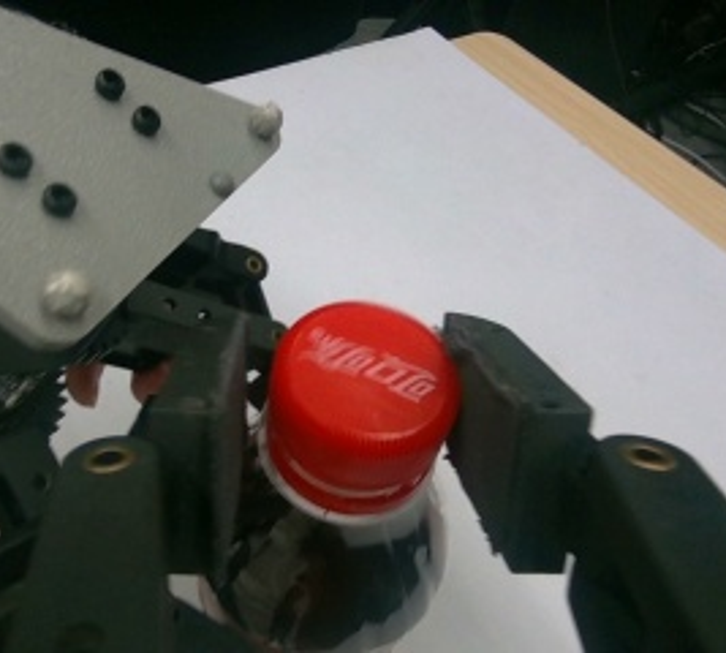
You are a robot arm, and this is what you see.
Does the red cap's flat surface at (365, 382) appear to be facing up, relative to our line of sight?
Yes.
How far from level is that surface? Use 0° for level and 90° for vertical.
8°.
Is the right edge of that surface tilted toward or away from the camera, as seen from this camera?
Away.
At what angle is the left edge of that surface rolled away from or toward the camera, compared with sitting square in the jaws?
6° toward.
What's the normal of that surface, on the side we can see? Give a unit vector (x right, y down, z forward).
x=0.20, y=-0.68, z=-0.70
